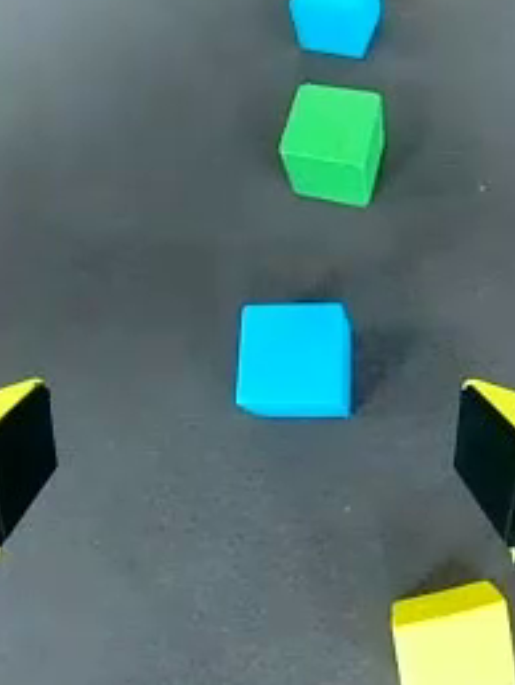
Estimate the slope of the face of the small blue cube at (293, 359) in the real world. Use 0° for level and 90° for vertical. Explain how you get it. Normal (right, down, forward): x=-0.24, y=-0.21, z=-0.95
Up: x=-0.24, y=-0.24, z=-0.94
Result: 2 deg
